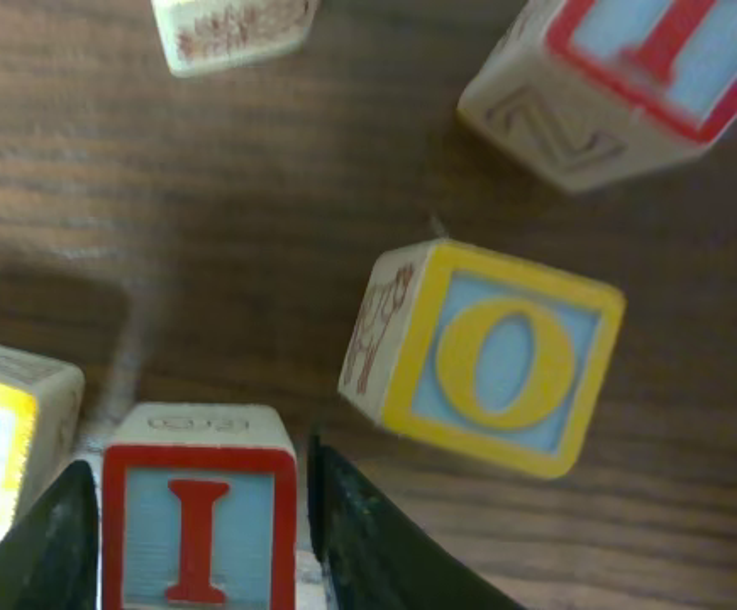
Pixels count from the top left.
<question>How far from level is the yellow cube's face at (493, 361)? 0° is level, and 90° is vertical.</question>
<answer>1 degree</answer>
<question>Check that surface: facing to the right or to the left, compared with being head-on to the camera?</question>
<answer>right</answer>
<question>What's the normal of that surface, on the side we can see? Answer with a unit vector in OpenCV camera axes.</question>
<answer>x=0.24, y=0.02, z=-0.97</answer>
